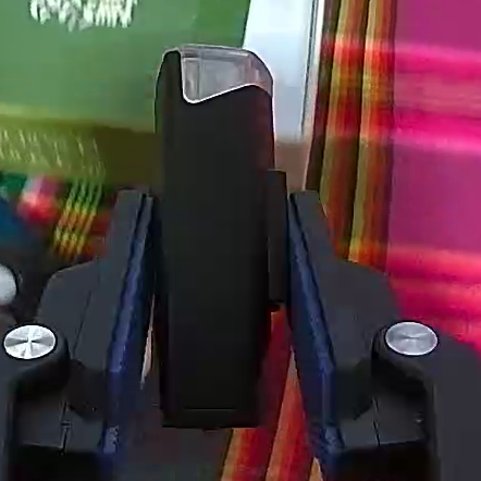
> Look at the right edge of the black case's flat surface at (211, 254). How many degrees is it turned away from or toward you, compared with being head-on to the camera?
2° away from me
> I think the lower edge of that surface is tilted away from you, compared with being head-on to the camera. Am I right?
no
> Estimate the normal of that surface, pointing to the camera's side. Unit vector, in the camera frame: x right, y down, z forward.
(0.08, -0.21, -0.97)
